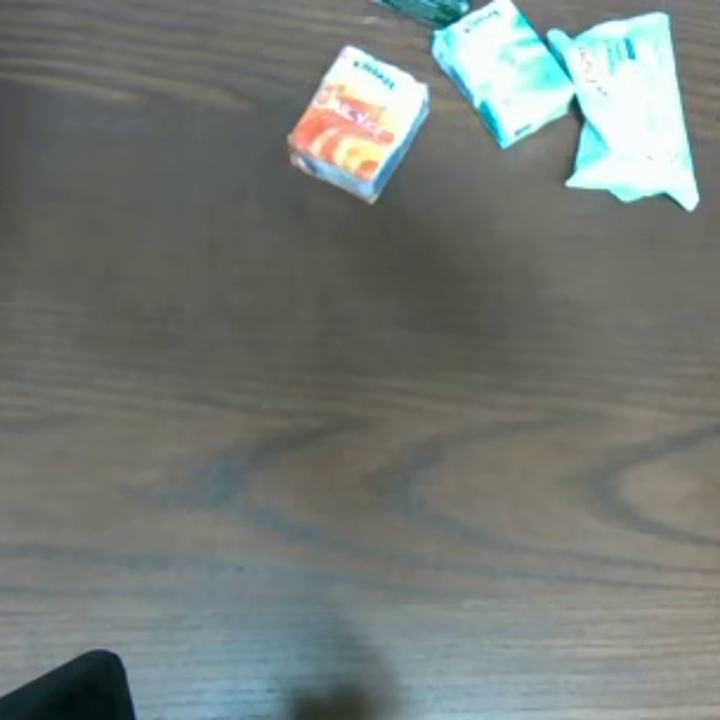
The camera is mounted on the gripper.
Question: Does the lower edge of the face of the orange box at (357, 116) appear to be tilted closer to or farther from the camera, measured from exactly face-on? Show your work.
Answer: Normal (right, down, forward): [0.09, -0.31, -0.95]
Result: closer

